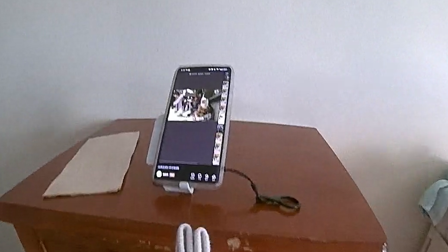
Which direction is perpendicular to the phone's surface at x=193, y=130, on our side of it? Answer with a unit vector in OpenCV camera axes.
[-0.12, -0.49, -0.86]
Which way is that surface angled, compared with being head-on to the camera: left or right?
left
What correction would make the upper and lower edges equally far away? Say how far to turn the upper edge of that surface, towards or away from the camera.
turn it towards the camera by 29 deg
